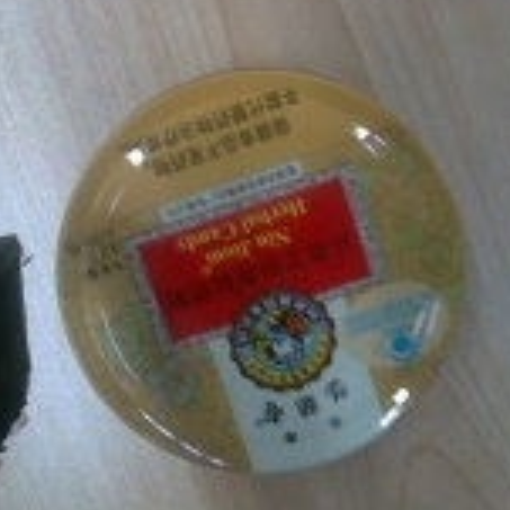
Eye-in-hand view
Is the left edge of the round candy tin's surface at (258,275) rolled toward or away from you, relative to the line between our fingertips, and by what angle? Toward me by 1°.
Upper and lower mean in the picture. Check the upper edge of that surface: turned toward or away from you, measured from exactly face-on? Toward me.
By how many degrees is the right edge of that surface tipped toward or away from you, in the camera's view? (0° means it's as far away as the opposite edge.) Away from me by 2°.
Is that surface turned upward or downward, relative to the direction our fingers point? Upward.
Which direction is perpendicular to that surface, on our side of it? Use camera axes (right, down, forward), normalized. [0.03, 0.14, -0.99]
